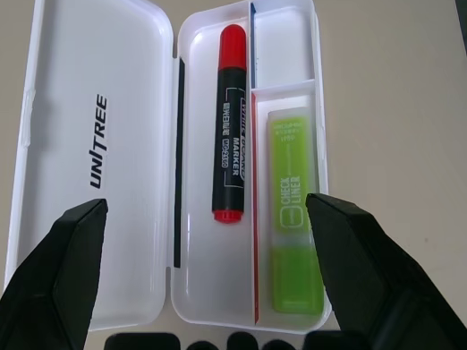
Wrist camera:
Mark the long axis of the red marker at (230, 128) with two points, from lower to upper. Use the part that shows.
(227, 223) and (233, 24)
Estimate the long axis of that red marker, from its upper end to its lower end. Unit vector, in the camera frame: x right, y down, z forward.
(-0.02, 0.96, -0.26)
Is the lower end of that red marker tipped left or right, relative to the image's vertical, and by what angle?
2 degrees left
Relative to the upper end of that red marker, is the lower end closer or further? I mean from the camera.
Closer
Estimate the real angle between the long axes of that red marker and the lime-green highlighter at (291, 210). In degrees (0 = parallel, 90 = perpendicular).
1 degree
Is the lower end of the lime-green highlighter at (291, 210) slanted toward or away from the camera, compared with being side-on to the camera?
Toward the camera
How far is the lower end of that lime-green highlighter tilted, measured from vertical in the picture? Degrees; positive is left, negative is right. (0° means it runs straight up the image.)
-1
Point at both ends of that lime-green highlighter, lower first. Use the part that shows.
(293, 313) and (289, 109)
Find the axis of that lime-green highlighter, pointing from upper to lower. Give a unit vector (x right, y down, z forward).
(-0.01, 0.96, -0.26)
